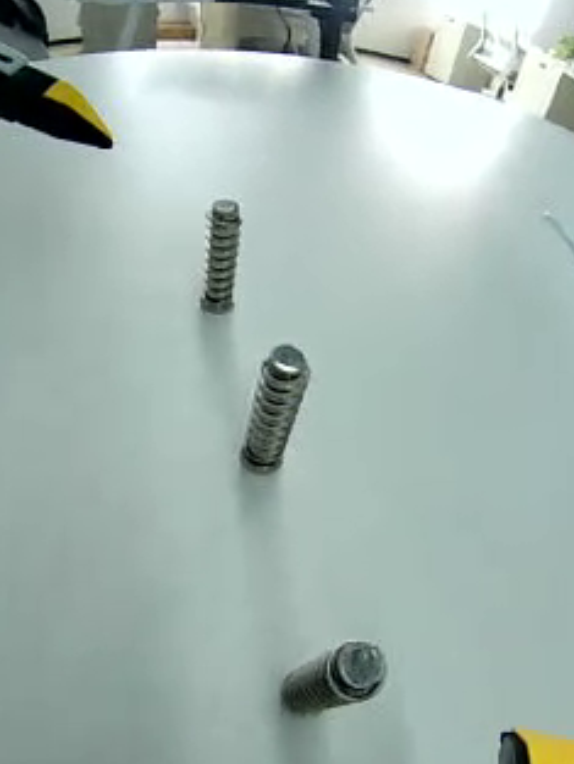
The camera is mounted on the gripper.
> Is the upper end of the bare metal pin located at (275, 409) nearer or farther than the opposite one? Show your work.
Ends: upper (293, 346); lower (257, 471)
Axis, lower to upper (right, down, forward): (0.19, -0.65, -0.73)
Result: Nearer.
